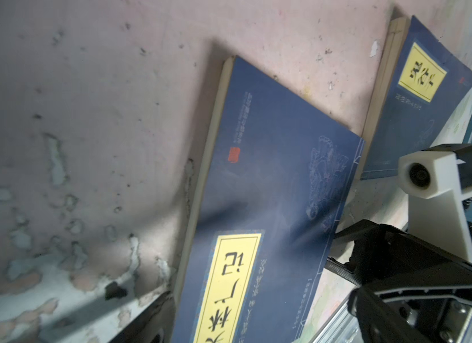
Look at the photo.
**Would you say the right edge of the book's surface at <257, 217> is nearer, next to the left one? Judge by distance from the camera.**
no

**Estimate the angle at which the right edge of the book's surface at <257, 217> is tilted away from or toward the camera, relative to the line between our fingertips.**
35° away

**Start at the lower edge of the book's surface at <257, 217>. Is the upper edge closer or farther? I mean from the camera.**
closer

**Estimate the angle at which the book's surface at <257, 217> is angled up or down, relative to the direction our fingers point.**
7° up

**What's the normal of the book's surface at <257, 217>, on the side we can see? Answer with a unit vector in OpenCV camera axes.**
(0.46, 0.22, -0.86)

